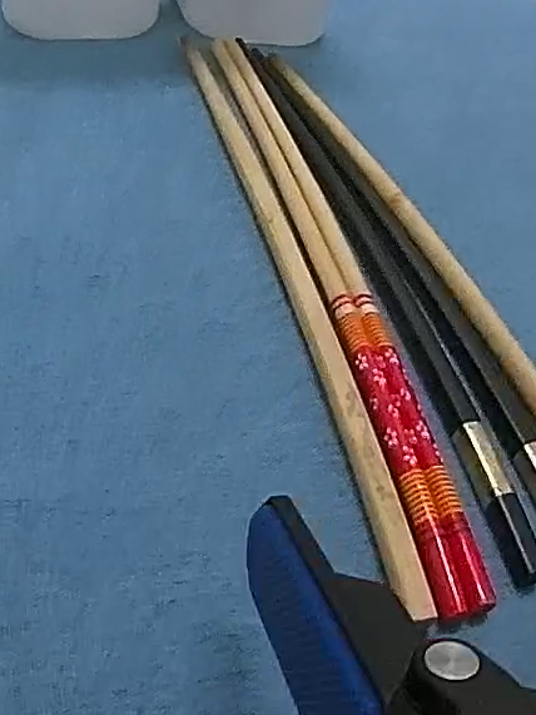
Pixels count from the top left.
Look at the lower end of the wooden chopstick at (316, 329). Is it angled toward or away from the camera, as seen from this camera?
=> Toward.
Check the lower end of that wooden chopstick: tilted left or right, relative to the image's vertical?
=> Right.
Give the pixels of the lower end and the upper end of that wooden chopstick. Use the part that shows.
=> (417, 625) and (187, 41)
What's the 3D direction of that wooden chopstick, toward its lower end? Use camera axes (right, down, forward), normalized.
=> x=0.25, y=0.75, z=-0.61
